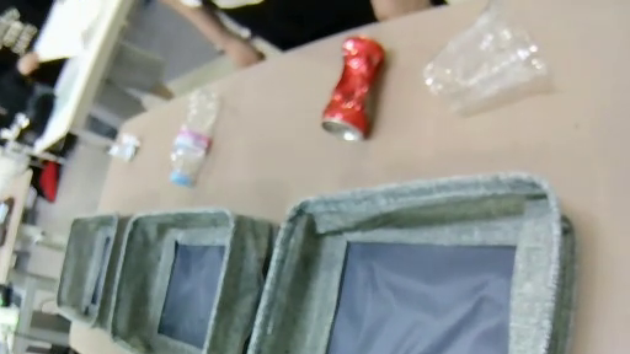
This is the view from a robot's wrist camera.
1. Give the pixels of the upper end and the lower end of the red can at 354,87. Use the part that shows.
366,37 and 340,138
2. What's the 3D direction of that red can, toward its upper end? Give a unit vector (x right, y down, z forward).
x=0.27, y=-0.94, z=0.21
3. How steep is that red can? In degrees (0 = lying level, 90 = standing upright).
1 degree.
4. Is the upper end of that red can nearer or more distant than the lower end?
More distant.
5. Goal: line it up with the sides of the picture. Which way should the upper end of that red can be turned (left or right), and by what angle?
Turn it 14 degrees left.
